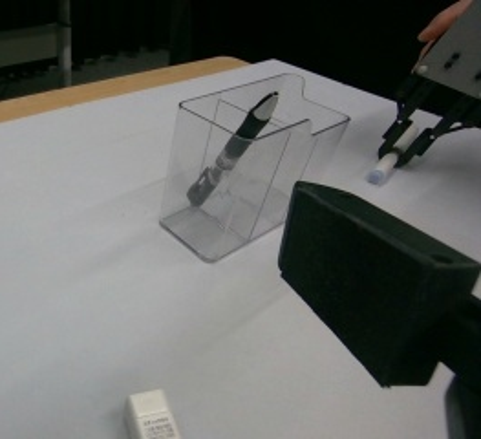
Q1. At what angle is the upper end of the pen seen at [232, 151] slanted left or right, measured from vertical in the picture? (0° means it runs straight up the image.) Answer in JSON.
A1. {"direction": "right", "degrees": 38}

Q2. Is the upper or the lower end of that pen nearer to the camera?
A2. upper

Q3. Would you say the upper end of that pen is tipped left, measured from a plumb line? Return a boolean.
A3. false

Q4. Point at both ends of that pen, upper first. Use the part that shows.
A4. [278, 93] and [191, 203]

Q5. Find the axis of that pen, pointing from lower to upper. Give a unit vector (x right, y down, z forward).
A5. [0.51, -0.52, -0.69]

